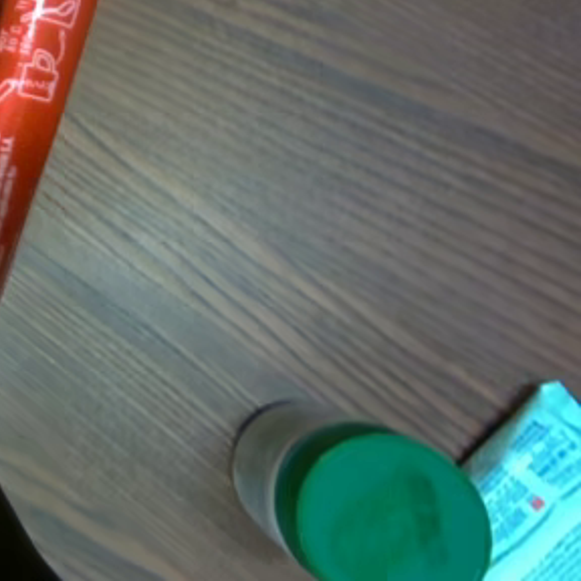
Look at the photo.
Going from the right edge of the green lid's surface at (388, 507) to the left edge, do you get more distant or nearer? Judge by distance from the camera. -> nearer
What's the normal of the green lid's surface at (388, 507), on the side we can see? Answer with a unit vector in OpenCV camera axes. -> [0.33, -0.08, -0.94]
